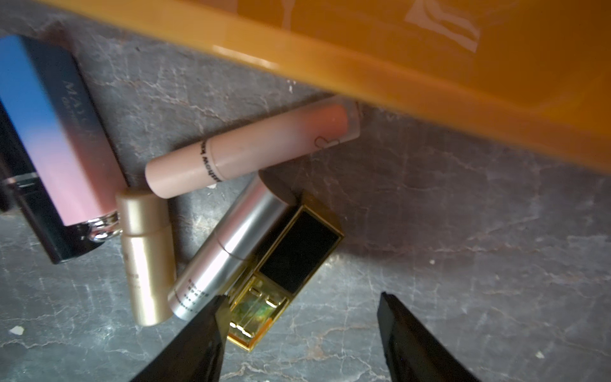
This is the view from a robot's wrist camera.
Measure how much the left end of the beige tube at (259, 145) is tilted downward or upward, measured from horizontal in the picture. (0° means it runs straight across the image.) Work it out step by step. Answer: Ends: left (148, 183); right (358, 111)
Result: Down by 19 degrees.
